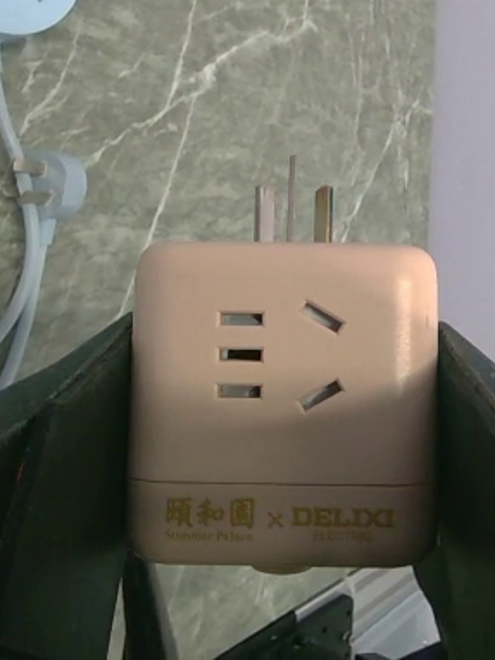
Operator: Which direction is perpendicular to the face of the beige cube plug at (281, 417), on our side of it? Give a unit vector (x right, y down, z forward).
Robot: x=-0.07, y=0.00, z=-1.00
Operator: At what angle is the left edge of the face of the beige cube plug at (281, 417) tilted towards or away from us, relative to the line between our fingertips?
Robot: 2° towards us
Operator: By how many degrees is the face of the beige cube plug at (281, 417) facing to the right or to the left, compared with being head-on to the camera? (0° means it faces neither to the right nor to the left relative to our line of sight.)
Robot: 1° to the left
